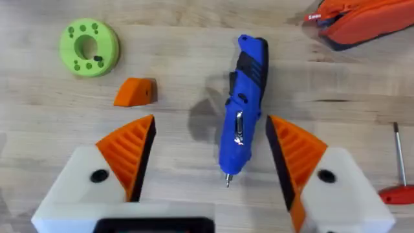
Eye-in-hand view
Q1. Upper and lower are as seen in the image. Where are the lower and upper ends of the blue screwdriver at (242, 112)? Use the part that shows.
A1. (226, 187) and (257, 36)

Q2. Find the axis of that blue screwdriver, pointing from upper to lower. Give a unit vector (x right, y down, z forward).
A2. x=-0.19, y=0.98, z=0.06

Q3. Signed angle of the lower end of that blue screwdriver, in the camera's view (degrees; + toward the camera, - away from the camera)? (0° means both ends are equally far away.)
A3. -1

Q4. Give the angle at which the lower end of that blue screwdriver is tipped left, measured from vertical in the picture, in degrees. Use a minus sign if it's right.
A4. 12

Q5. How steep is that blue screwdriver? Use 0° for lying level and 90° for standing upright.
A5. 3 deg

